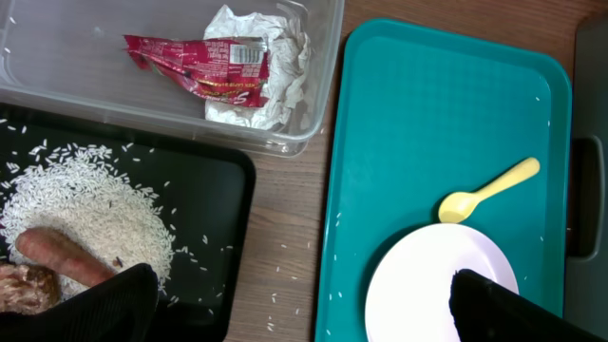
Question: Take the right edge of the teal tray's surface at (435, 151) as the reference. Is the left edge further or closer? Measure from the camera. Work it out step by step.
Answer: Normal (right, down, forward): x=0.17, y=-0.07, z=-0.98
Result: closer

